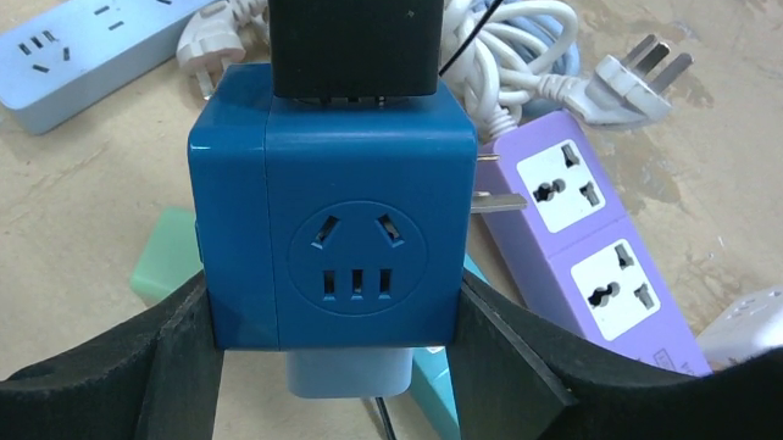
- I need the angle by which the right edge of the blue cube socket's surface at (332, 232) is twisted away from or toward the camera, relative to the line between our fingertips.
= 2 deg away.
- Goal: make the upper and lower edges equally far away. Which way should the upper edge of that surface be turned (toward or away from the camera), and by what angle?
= Turn it 33 deg away from the camera.
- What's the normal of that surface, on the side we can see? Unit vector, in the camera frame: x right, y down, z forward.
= x=0.11, y=0.52, z=-0.85
